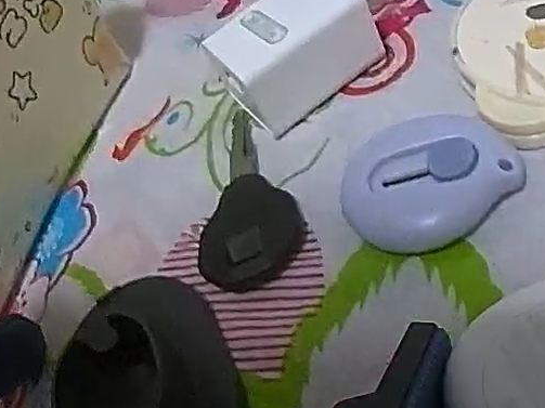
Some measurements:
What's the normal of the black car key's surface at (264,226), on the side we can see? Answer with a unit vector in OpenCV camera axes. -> x=-0.45, y=-0.62, z=-0.64
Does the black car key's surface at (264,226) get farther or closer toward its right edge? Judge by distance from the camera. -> Closer
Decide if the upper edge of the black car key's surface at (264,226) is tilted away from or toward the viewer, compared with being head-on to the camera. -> Away
